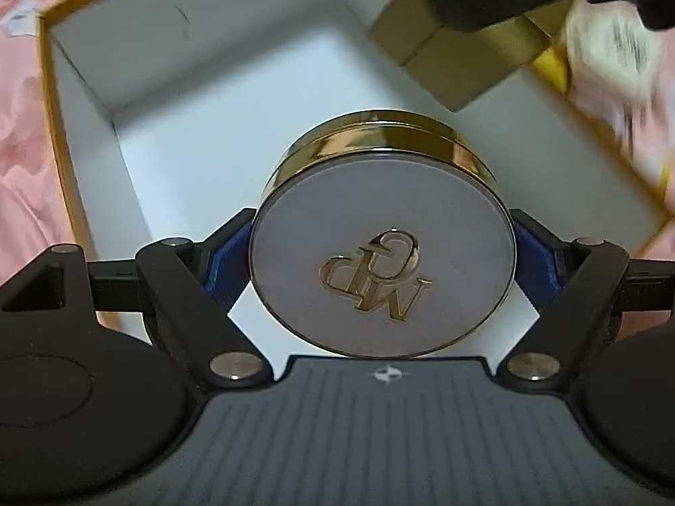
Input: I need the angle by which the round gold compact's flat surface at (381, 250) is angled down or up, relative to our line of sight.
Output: down by 29°
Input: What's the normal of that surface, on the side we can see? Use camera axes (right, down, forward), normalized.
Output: x=-0.09, y=0.49, z=-0.87
